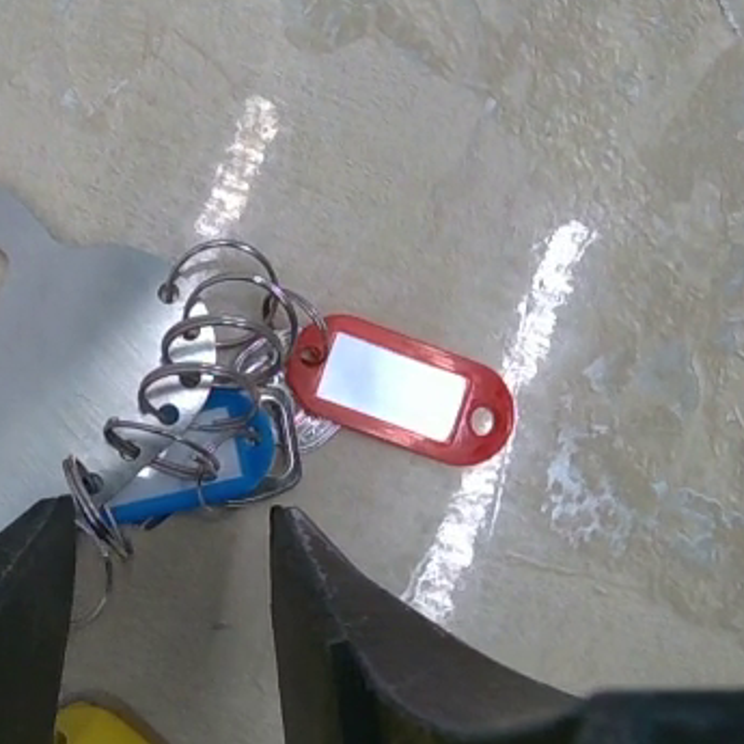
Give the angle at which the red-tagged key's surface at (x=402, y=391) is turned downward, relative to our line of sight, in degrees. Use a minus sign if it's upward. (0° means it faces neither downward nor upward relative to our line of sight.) -2
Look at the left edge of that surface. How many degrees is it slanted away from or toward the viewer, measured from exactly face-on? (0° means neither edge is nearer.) 17° toward.
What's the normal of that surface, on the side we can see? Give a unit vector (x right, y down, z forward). (0.26, -0.06, -0.96)
